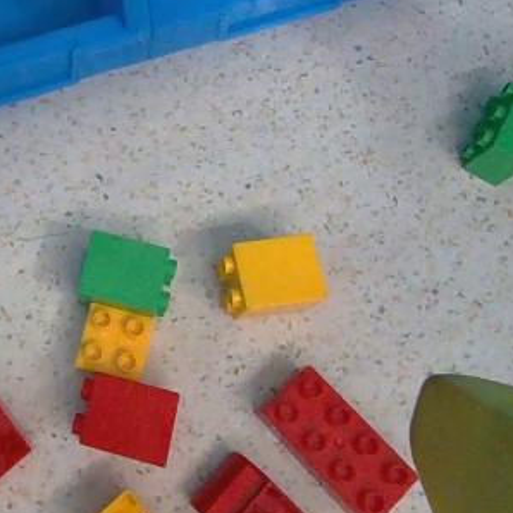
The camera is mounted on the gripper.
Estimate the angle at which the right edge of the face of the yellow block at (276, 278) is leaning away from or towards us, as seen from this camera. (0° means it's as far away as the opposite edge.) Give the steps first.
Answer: Normal (right, down, forward): x=0.20, y=-0.22, z=-0.95
Result: 13° away.
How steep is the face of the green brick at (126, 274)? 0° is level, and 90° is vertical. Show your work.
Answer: Normal (right, down, forward): x=0.21, y=-0.23, z=-0.95
Up: x=0.21, y=-0.23, z=-0.95
Result: 0°.
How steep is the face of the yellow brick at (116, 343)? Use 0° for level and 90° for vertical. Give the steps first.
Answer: Normal (right, down, forward): x=0.22, y=-0.19, z=-0.96
Up: x=0.21, y=-0.23, z=-0.95
Result: 2°.
